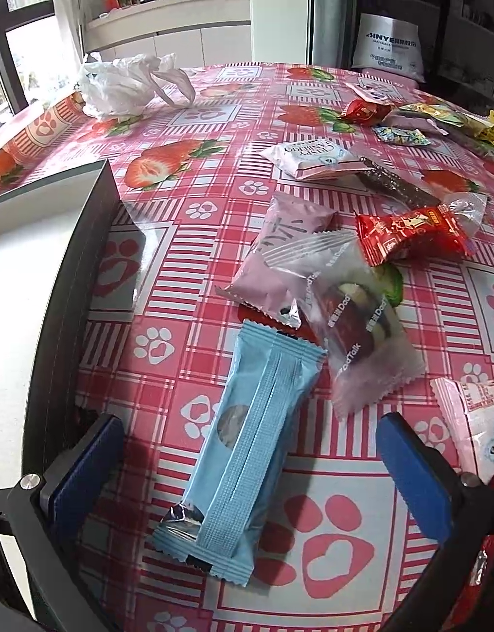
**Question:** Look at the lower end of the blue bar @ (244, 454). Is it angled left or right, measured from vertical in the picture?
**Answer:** Left.

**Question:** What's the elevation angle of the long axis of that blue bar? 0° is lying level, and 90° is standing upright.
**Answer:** 1 degree.

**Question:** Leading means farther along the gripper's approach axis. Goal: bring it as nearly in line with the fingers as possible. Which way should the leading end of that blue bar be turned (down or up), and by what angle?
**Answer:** Turn it down by 48 degrees.

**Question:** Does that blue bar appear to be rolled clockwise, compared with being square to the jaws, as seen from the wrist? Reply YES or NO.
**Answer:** YES

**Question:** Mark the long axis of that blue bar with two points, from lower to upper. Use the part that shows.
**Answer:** (195, 571) and (289, 333)

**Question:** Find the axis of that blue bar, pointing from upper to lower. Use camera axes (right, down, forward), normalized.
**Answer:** x=-0.36, y=0.81, z=-0.47

